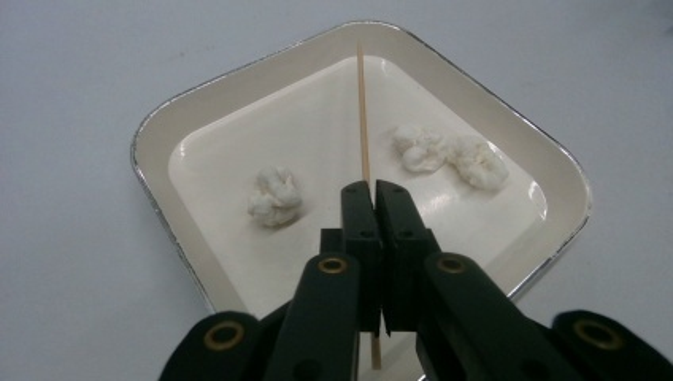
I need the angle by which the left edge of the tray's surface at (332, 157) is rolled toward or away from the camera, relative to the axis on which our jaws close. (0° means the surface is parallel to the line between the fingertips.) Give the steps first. Normal (right, down, forward): x=0.02, y=-0.51, z=-0.86
Line between the fingertips: x=1.00, y=0.00, z=0.00
Result: Toward by 1 deg
